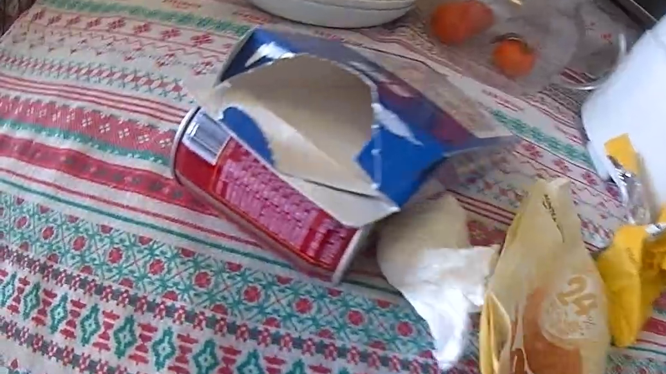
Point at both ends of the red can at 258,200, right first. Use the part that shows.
347,267 and 173,132

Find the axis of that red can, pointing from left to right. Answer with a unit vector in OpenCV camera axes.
x=0.79, y=0.59, z=-0.19

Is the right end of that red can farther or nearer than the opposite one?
Nearer

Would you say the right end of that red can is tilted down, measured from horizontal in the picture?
Yes

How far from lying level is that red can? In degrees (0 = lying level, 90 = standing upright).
4 degrees

